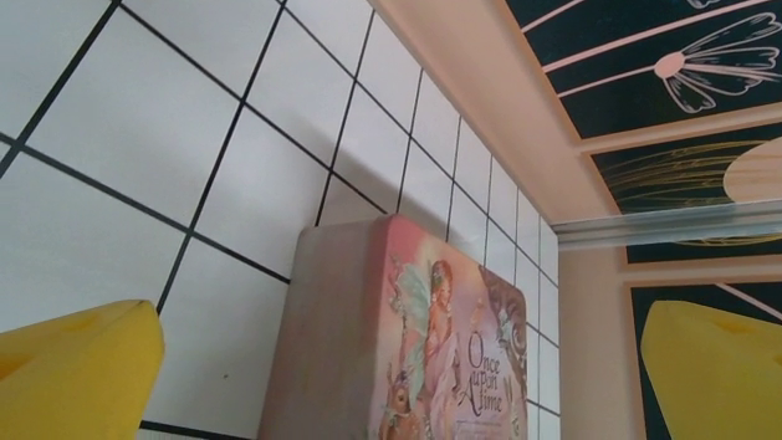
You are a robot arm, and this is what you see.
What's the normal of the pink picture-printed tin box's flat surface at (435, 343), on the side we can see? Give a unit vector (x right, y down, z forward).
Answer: [0.82, -0.10, -0.56]
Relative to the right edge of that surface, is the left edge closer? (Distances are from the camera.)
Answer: Yes
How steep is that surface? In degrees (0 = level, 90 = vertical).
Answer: 0°
